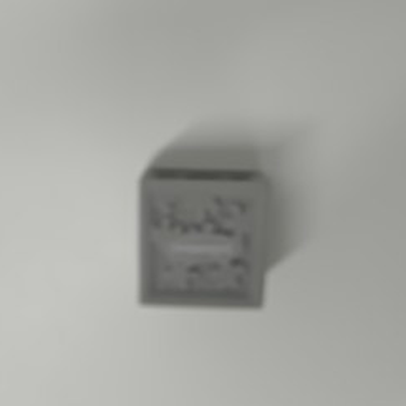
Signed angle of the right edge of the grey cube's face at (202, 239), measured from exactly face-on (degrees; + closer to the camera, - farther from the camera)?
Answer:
-1
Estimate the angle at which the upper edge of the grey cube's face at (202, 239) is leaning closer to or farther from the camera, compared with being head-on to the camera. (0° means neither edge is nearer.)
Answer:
8 degrees closer
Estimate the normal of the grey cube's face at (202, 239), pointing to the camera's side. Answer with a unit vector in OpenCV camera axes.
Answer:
(0.02, 0.09, -1.00)
